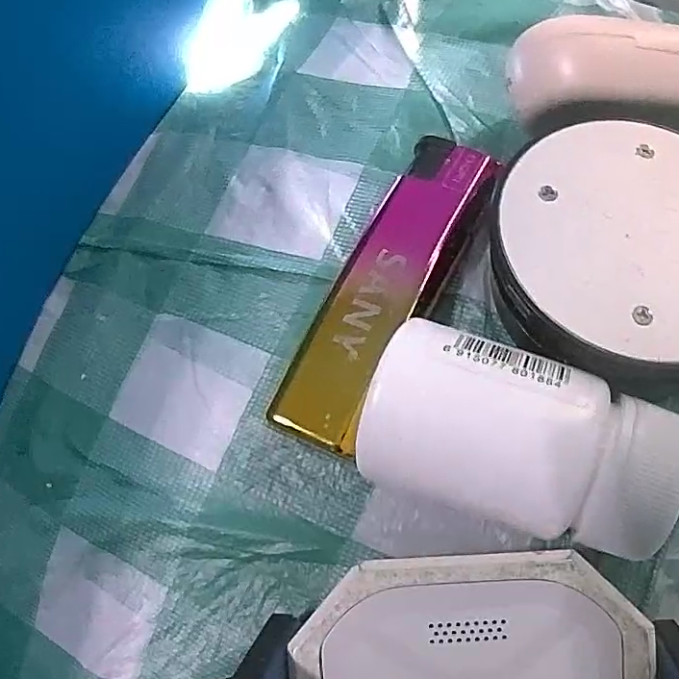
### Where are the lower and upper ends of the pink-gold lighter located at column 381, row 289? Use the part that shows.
column 298, row 439 and column 471, row 144

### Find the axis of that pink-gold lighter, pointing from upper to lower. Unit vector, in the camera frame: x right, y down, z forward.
[-0.47, 0.85, -0.24]

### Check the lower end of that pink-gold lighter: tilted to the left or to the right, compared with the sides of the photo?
to the left

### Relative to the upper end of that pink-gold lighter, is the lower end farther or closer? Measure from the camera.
closer

